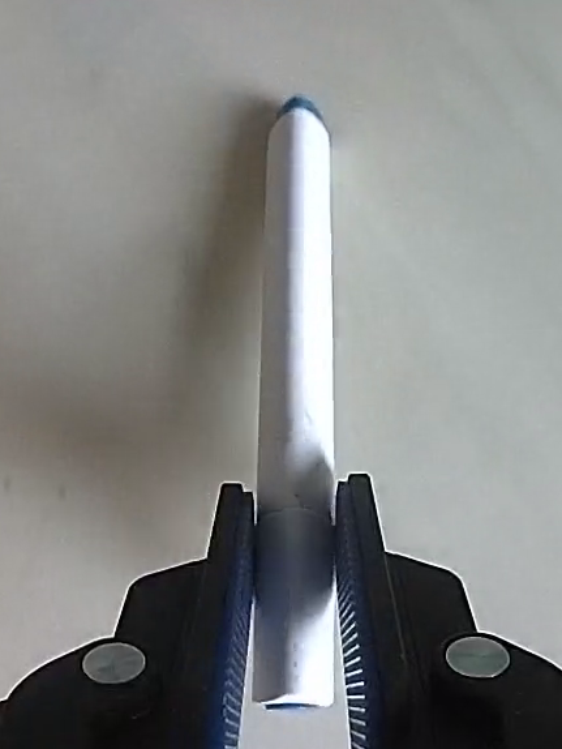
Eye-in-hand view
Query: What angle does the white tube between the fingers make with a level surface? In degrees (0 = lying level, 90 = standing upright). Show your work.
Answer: Ends: lower column 292, row 708; upper column 301, row 97
Axis, upper to lower (right, down, forward): x=-0.02, y=0.88, z=-0.48
Up: x=-0.17, y=-0.29, z=-0.94
Result: 12°
